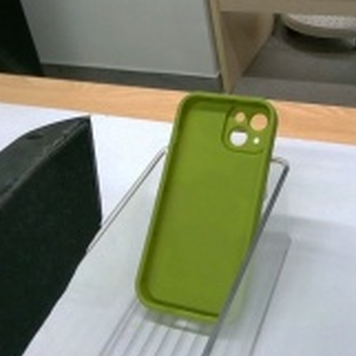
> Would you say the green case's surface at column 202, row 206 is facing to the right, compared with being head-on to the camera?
No
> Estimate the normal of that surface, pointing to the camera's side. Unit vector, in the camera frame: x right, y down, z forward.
x=-0.38, y=-0.18, z=-0.91
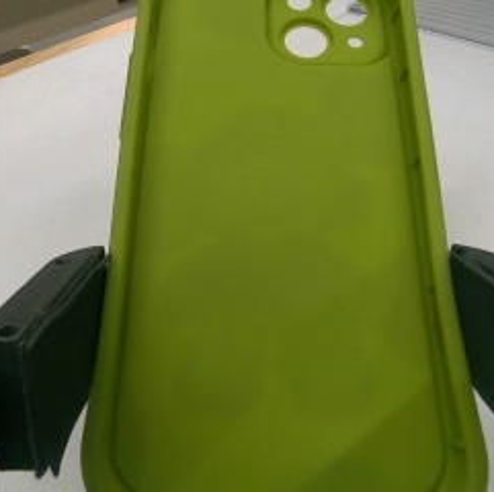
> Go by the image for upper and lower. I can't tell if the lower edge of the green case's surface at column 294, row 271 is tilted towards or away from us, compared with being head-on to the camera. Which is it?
Towards
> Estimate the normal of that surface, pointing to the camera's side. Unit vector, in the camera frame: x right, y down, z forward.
x=0.03, y=-0.34, z=-0.94
